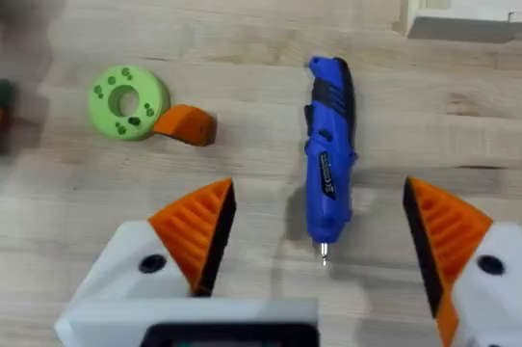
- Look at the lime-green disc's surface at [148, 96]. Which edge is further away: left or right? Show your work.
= Normal (right, down, forward): (-0.19, -0.07, -0.98)
Result: The left edge.
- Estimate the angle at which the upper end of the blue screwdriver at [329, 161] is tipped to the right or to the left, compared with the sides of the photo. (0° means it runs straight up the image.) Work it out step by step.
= Ends: upper [335, 56]; lower [323, 265]
Result: To the right by 3 degrees.
